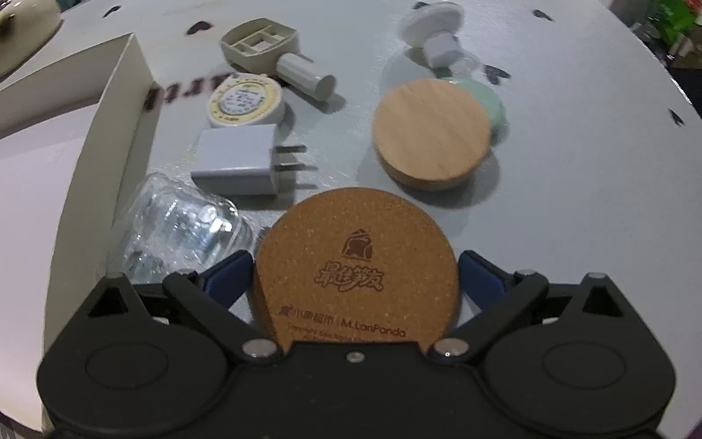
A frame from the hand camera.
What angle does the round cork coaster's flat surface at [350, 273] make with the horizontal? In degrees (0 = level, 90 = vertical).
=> 1 deg.
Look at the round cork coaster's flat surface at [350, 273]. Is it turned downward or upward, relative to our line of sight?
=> Upward.
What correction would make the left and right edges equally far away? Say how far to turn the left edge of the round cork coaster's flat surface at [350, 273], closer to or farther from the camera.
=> Turn it 2 deg closer to the camera.
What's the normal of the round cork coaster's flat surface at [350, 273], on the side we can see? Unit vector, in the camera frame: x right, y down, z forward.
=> [-0.02, -0.42, -0.91]
